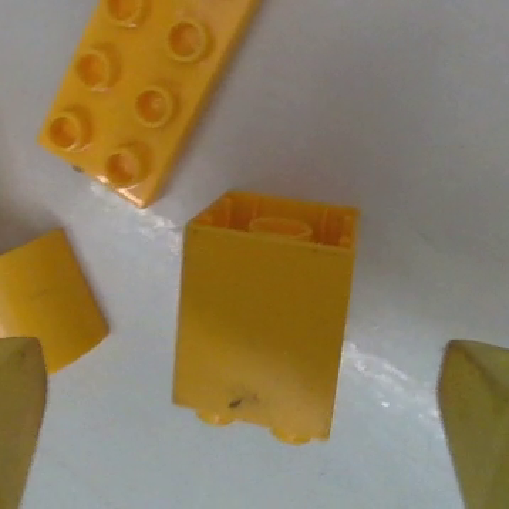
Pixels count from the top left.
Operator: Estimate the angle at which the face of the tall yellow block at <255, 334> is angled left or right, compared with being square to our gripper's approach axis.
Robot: left by 15°
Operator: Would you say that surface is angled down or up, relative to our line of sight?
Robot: down
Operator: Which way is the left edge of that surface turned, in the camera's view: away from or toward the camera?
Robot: away
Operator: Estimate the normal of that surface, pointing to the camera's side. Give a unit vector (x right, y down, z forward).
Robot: [-0.22, 0.31, -0.93]
